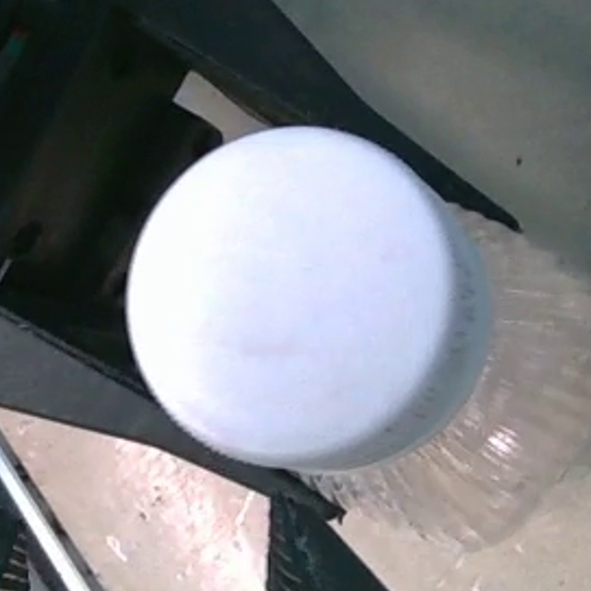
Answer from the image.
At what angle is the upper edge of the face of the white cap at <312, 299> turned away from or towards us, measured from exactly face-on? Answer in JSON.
{"direction": "away", "degrees": 7}
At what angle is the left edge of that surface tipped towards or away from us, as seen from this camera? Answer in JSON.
{"direction": "away", "degrees": 14}
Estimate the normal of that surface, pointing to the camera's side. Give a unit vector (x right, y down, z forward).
x=-0.26, y=-0.13, z=-0.96
